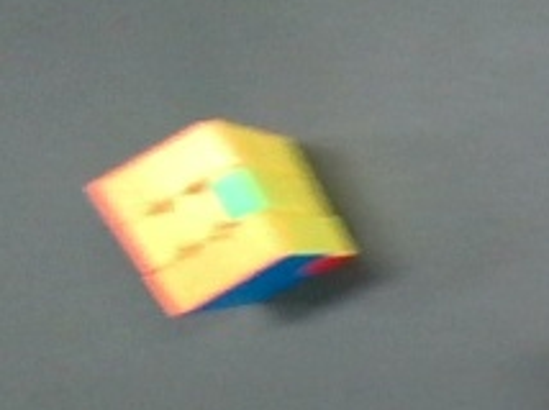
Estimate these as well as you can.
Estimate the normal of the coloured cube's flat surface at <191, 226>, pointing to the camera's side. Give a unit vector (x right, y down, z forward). [-0.50, 0.03, -0.86]
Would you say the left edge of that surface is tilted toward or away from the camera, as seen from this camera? away
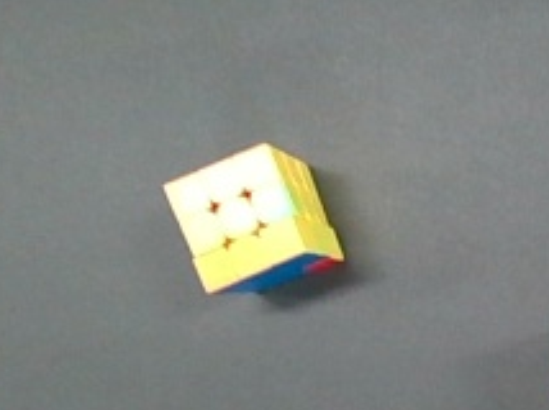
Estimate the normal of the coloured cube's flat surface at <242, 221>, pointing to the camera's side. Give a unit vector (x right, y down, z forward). [-0.40, -0.07, -0.92]
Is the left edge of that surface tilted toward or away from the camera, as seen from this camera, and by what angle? away by 25°
